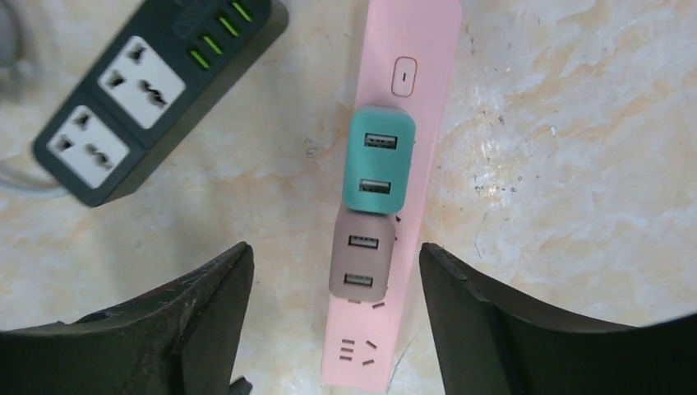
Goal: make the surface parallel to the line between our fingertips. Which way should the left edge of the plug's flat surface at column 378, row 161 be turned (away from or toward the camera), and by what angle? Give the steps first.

Normal (right, down, forward): (-0.08, 0.27, -0.96)
Line between the fingertips: (1.00, 0.01, 0.01)
Result: turn it 5 degrees toward the camera

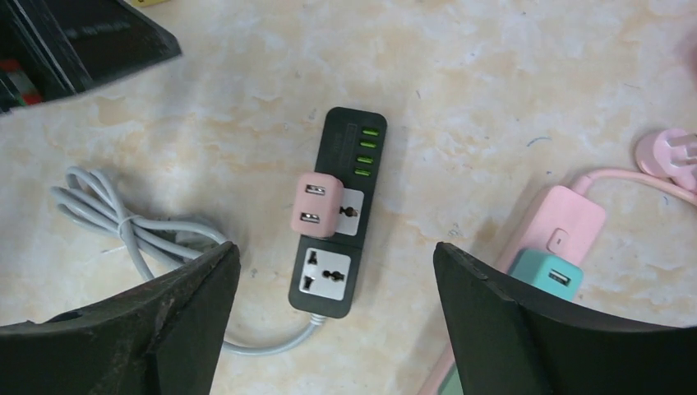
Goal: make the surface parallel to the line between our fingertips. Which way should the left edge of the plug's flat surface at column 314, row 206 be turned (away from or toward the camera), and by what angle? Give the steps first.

Normal (right, down, forward): (-0.10, -0.07, -0.99)
Line between the fingertips: (1.00, 0.01, 0.01)
Result: turn it 6 degrees toward the camera

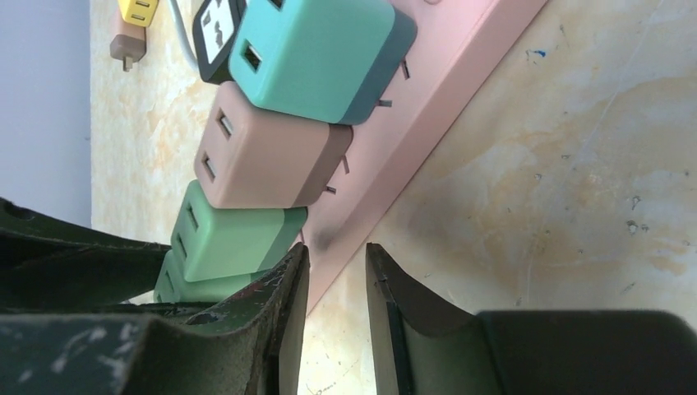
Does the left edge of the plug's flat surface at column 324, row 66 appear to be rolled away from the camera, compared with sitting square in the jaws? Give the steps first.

Normal (right, down, forward): (0.51, 0.68, -0.53)
Line between the fingertips: (1.00, 0.01, 0.01)
Result: no

